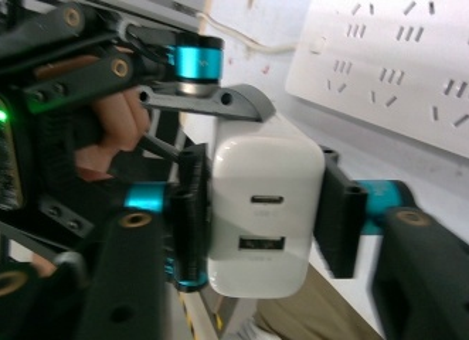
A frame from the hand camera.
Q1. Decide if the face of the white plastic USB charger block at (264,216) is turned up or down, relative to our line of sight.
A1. down

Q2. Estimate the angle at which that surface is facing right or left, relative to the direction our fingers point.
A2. right by 2°

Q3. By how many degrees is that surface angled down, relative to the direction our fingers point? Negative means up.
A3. 1

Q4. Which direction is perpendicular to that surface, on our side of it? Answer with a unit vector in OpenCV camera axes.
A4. [0.06, 0.33, -0.94]

